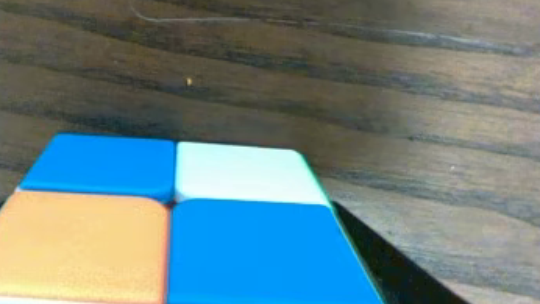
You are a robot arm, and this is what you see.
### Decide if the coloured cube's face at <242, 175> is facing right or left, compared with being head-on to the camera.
Right

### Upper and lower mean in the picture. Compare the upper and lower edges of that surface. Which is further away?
The upper edge

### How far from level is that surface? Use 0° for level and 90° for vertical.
87°

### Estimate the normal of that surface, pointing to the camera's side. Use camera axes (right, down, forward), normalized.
x=0.11, y=-0.92, z=-0.38

